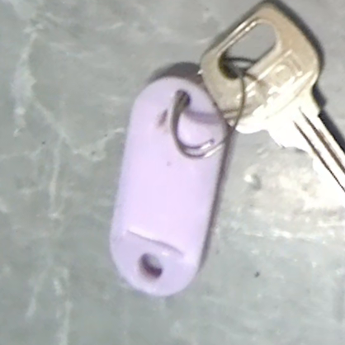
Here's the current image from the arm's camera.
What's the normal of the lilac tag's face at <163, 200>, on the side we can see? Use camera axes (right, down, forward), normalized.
x=-0.54, y=0.48, z=-0.70
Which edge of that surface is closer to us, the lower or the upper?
the upper edge
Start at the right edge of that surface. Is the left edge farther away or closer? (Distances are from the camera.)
farther away
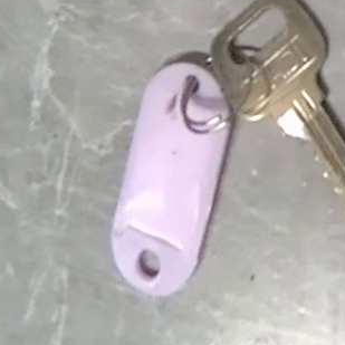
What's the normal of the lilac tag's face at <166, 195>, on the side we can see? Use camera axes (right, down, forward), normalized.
x=-0.53, y=0.26, z=-0.81
